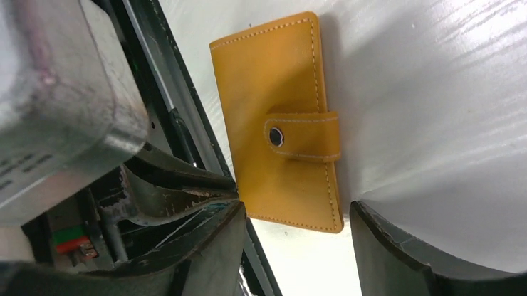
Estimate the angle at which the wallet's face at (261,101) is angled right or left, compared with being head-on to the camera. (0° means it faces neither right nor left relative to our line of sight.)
46 degrees left
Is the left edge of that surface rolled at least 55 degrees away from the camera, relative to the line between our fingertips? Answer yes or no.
no
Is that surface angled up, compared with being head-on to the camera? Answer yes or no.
no
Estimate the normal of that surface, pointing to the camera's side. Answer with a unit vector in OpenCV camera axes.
[-0.71, 0.24, -0.66]
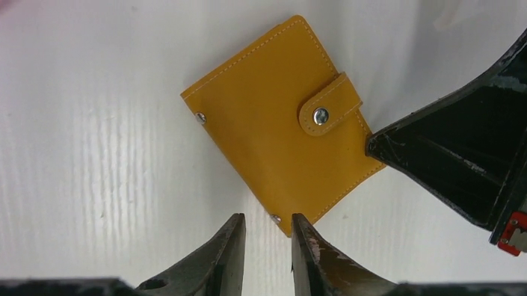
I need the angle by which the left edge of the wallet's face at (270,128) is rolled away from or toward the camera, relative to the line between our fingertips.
12 degrees toward the camera
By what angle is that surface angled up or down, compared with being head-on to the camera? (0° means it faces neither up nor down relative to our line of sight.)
3 degrees down
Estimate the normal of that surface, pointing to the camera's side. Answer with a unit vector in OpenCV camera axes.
[0.19, 0.10, -0.98]
